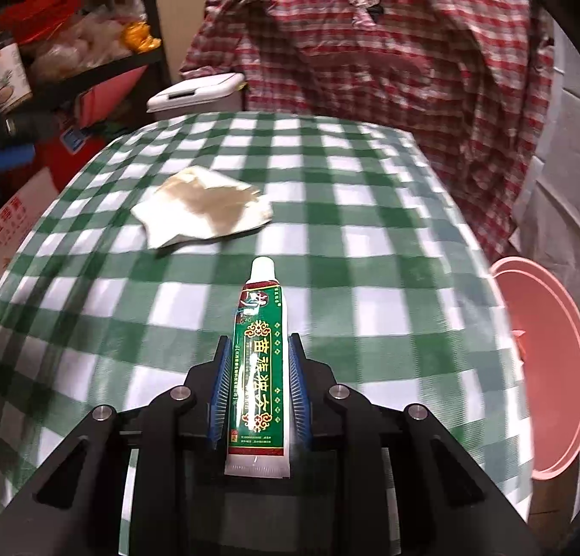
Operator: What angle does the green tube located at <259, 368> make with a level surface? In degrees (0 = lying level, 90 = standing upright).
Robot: 1 deg
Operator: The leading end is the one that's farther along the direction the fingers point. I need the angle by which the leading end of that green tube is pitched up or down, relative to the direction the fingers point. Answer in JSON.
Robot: {"direction": "up", "degrees": 38}
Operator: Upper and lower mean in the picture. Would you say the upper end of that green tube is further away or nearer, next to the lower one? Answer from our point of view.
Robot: further away
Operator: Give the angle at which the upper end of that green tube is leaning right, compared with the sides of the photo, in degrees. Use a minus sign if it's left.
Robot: 1
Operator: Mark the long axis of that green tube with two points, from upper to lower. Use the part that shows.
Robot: <261, 257> and <256, 478>
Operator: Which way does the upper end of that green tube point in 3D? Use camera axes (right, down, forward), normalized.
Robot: (-0.05, -0.79, 0.61)
